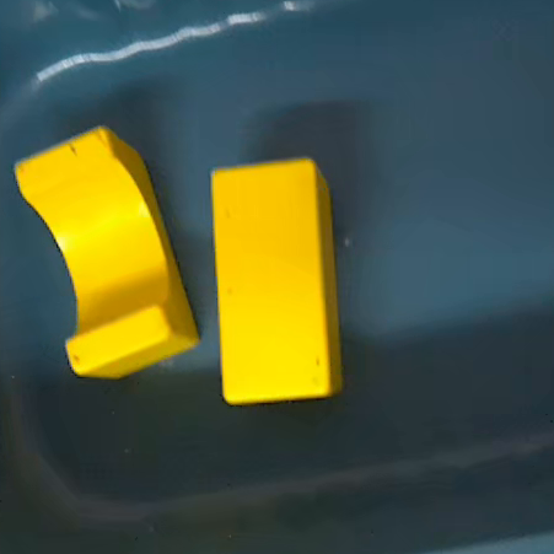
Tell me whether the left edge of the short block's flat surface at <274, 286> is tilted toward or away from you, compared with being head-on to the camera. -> Away
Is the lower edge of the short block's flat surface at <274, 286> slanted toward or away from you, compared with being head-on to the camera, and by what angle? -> Toward by 6 deg
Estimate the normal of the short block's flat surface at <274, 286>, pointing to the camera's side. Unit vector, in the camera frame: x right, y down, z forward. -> (-0.19, -0.12, -0.97)
